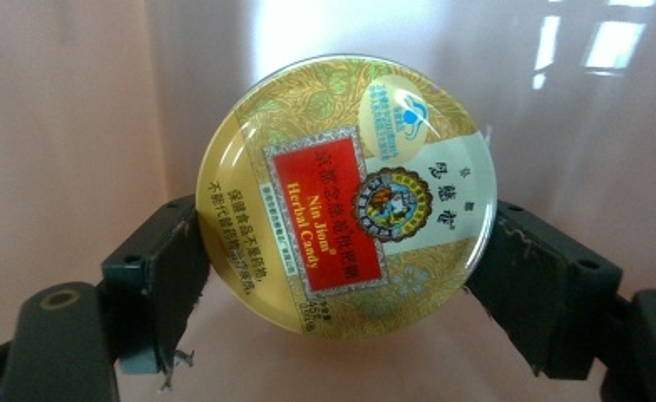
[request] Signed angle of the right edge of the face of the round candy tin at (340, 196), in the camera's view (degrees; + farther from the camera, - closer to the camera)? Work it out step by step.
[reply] Normal (right, down, forward): x=0.02, y=0.30, z=-0.95
Result: 3
